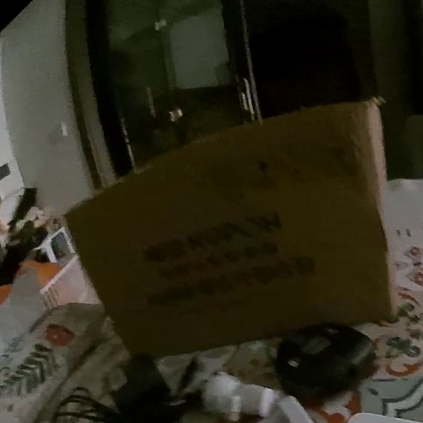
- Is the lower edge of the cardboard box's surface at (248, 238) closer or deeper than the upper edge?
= deeper
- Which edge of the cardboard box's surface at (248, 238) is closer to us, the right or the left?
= right
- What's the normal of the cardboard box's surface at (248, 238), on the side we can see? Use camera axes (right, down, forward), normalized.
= (-0.35, 0.33, -0.88)
